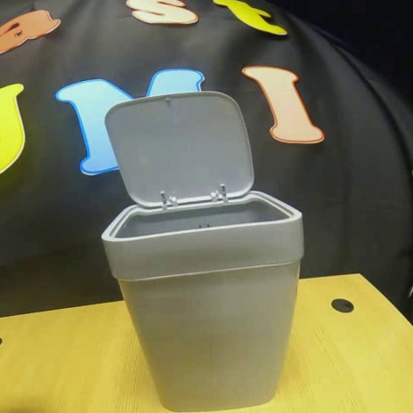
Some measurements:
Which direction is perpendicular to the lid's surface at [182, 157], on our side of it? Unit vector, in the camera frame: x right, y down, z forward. (0.13, 0.25, -0.96)
